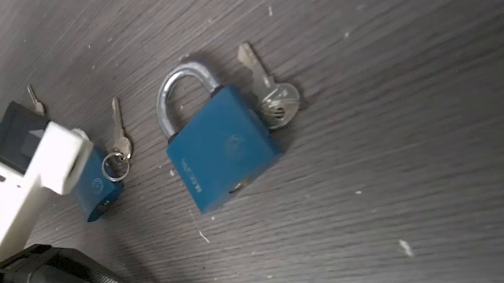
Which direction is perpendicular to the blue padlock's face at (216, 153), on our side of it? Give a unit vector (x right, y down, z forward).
[-0.44, -0.05, -0.90]
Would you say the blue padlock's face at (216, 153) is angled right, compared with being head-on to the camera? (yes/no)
no
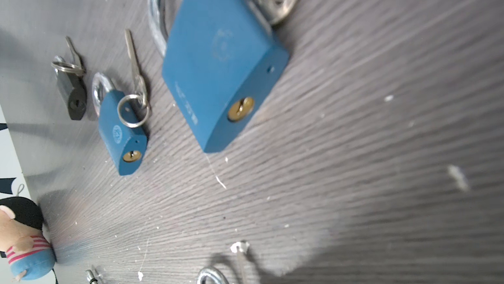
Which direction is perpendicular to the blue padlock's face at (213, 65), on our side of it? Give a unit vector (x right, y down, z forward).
[-0.64, 0.02, -0.77]
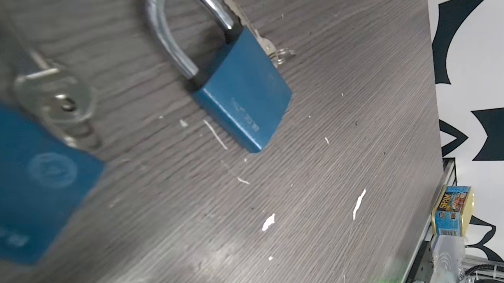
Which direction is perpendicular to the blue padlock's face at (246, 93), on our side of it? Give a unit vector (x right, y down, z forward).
[0.58, -0.09, -0.81]
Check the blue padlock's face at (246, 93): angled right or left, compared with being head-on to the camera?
right
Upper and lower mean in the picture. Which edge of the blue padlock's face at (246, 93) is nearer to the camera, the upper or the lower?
lower
